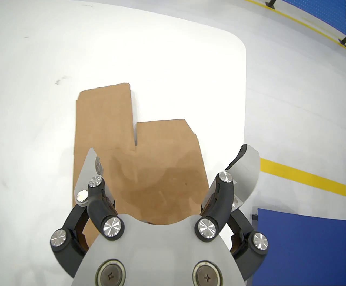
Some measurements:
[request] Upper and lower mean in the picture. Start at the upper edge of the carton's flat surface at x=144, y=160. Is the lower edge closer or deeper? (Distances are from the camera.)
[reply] closer
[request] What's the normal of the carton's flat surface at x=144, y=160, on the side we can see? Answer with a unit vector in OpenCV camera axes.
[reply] (0.12, -0.30, -0.95)
